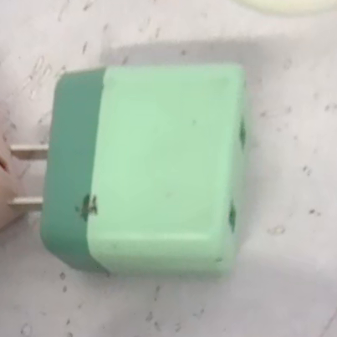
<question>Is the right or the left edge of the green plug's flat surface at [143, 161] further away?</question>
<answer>Left.</answer>
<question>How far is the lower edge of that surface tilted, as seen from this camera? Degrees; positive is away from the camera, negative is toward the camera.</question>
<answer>-23</answer>
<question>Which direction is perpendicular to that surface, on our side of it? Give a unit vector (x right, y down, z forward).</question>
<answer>[-0.20, -0.37, -0.91]</answer>
